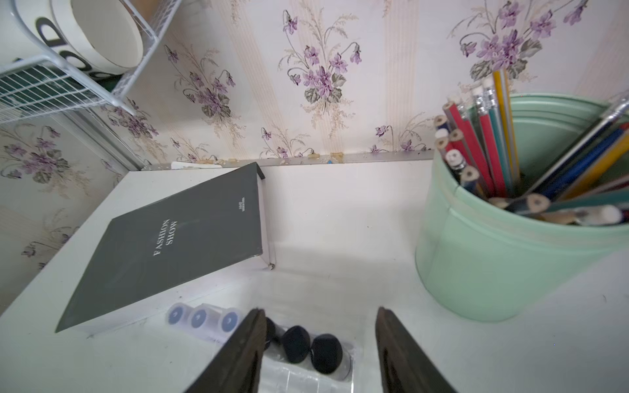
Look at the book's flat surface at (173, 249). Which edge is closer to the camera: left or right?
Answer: Right.
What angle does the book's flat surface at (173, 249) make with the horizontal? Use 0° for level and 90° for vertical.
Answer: 1°.
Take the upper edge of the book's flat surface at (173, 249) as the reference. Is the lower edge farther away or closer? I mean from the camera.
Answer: Closer.
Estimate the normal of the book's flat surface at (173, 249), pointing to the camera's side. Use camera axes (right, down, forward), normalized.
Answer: (-0.25, -0.63, -0.74)
